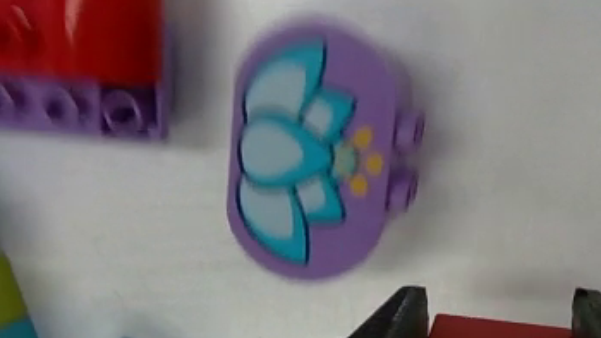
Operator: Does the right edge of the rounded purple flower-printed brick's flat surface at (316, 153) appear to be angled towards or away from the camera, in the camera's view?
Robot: towards
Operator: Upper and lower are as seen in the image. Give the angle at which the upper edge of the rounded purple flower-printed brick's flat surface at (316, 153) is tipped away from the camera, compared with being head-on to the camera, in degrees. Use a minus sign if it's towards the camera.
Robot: -6
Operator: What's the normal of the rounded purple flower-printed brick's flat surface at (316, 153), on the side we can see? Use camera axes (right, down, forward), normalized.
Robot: (-0.24, 0.13, -0.96)
